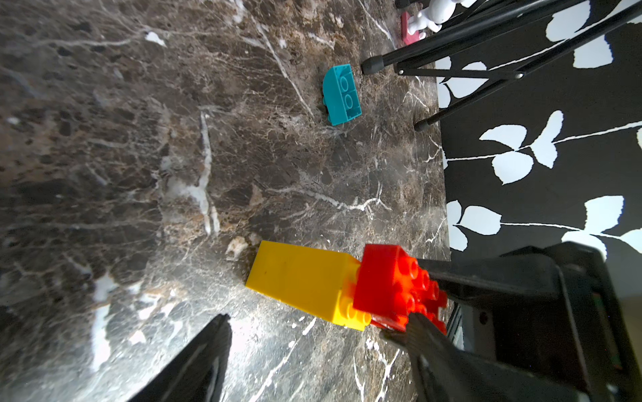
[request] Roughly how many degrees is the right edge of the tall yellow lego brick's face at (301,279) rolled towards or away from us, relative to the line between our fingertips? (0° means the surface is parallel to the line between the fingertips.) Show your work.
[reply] Normal (right, down, forward): (-0.60, -0.42, -0.68)
Line between the fingertips: (1.00, 0.00, 0.02)
Result: Towards us by 38 deg
